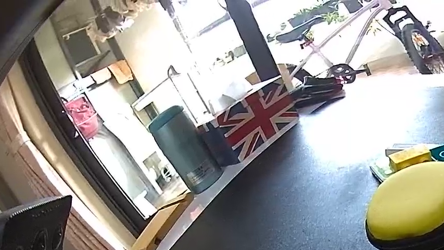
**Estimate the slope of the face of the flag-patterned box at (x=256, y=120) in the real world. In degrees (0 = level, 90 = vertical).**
90°.

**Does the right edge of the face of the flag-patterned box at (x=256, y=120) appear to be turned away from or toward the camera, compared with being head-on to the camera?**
Away from the camera.

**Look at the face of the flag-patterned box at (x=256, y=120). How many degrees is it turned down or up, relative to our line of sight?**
9° up.

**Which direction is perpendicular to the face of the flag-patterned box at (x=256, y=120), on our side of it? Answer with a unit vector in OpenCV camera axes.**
(0.48, -0.15, -0.86)

